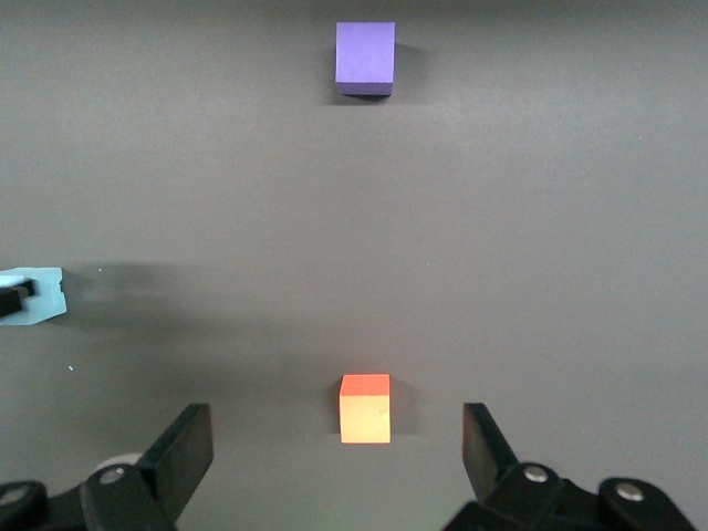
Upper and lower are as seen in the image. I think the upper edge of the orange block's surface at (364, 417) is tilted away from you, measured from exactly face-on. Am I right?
No.
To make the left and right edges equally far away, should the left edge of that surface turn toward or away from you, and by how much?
Turn it 4° toward me.
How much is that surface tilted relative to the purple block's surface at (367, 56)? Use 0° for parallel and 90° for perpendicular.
1°.
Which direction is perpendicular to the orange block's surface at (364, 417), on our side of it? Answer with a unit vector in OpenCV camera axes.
[-0.08, 0.18, -0.98]
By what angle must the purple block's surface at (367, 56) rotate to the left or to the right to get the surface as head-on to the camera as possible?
Turn it 2° right.
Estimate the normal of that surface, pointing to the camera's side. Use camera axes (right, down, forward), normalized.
[-0.06, 0.19, -0.98]
